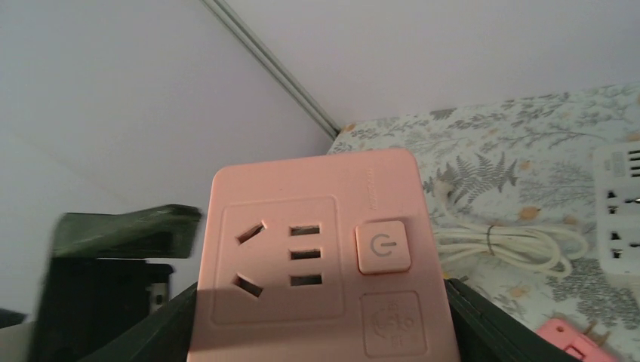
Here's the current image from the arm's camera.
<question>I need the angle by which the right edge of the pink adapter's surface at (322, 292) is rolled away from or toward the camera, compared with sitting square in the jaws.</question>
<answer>toward by 4°</answer>
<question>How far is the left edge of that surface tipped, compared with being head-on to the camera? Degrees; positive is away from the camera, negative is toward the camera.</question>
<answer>6</answer>
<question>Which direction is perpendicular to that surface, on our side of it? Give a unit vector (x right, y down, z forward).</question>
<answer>x=-0.10, y=-0.43, z=-0.90</answer>
